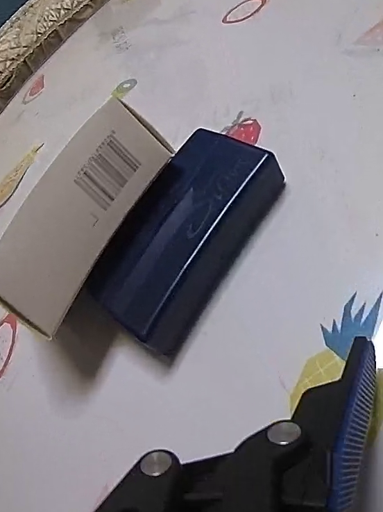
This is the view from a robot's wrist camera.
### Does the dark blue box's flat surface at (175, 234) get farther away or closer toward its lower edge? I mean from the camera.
closer

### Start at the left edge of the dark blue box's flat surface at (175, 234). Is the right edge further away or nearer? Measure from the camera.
nearer

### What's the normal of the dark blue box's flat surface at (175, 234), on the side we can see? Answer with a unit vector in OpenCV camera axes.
(-0.45, -0.44, -0.78)

